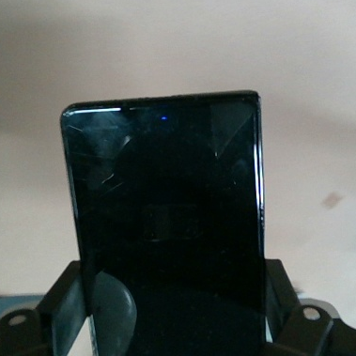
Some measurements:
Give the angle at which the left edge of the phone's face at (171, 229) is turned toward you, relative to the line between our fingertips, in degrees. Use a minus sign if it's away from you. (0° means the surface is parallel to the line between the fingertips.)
4
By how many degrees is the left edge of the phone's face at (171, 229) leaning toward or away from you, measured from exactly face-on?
Away by 1 degree.
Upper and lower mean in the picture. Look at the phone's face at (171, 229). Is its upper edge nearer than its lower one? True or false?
True.
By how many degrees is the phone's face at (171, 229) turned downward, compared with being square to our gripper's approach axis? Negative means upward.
6
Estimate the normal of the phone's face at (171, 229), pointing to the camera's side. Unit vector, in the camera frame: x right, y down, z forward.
(0.01, 0.31, -0.95)
